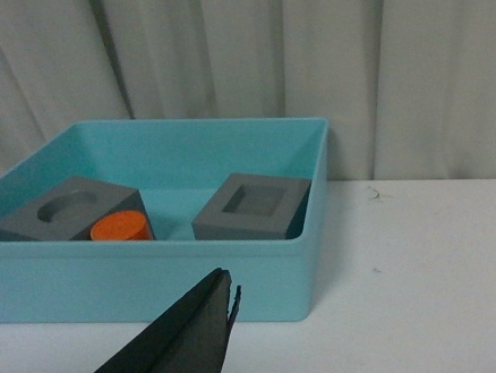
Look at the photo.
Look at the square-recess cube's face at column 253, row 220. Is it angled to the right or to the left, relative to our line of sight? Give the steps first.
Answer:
Normal (right, down, forward): x=-0.15, y=-0.82, z=-0.55
Result: left
